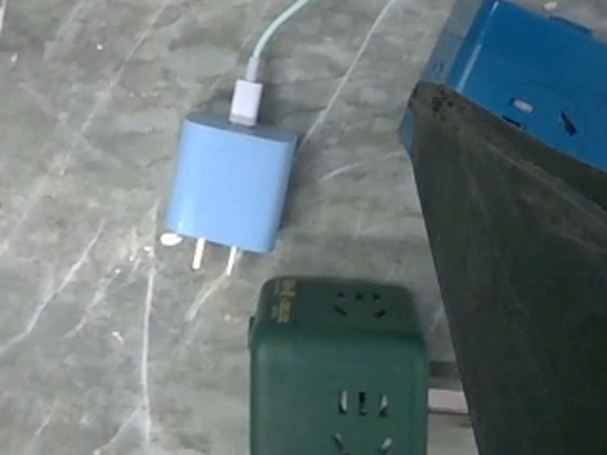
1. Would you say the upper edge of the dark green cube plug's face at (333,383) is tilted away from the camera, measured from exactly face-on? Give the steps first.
Normal (right, down, forward): x=0.00, y=0.26, z=-0.97
Result: no
